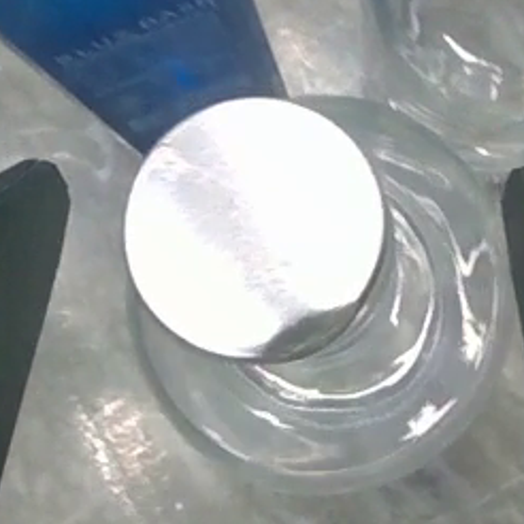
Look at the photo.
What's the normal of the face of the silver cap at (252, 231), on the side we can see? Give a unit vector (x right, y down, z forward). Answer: x=-0.09, y=-0.12, z=-0.99
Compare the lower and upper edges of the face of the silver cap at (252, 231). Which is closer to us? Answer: the lower edge
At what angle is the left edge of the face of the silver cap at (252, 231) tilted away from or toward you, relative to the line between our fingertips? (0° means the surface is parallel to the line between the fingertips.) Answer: 2 degrees away from me
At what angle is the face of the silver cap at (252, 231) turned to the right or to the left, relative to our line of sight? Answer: 6 degrees to the left
